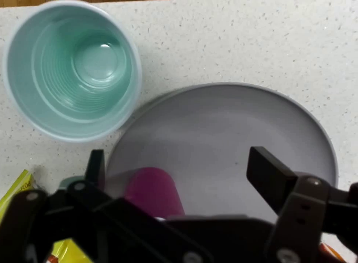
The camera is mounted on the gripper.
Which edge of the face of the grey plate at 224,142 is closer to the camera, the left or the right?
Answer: The left edge
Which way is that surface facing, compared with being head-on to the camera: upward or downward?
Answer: Downward
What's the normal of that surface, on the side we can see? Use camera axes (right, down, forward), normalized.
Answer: (0.11, 0.34, -0.93)
